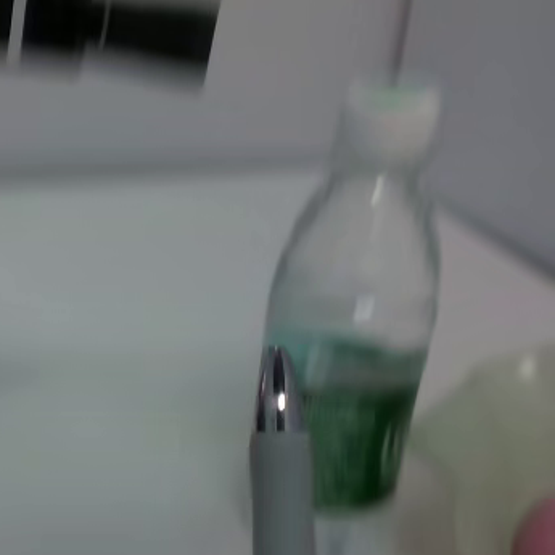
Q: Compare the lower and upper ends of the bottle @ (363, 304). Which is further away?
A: the lower end
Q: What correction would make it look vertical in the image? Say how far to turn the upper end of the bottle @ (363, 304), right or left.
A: turn it left by 4 degrees
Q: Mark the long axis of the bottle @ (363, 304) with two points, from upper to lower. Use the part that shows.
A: (380, 84) and (349, 515)
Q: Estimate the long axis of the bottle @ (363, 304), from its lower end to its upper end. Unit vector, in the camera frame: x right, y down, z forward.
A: x=0.03, y=-0.97, z=-0.24
